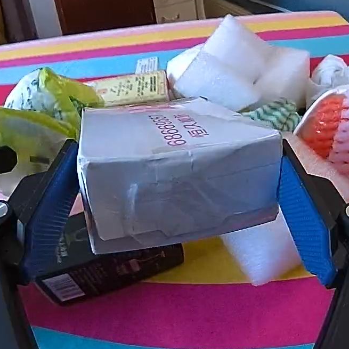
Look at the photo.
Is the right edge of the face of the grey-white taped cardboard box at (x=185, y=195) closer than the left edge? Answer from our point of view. No.
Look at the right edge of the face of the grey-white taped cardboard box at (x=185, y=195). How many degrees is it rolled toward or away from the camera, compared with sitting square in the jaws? 13 degrees away.
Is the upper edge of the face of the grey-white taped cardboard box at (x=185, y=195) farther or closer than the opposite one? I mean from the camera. Closer.
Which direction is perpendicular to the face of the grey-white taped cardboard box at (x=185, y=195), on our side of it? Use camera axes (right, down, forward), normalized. [0.22, 0.46, -0.86]
